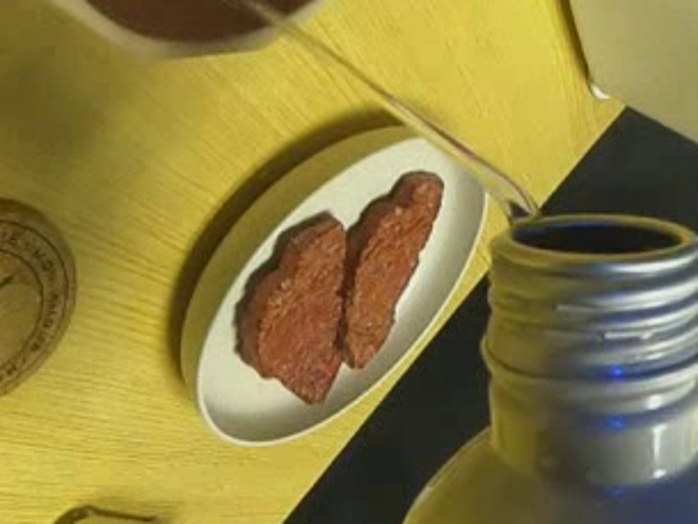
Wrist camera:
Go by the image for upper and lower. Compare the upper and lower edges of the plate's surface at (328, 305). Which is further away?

lower

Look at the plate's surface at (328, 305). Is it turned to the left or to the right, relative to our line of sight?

right

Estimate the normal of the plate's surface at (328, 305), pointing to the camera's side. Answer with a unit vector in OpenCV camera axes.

x=0.71, y=0.48, z=-0.52

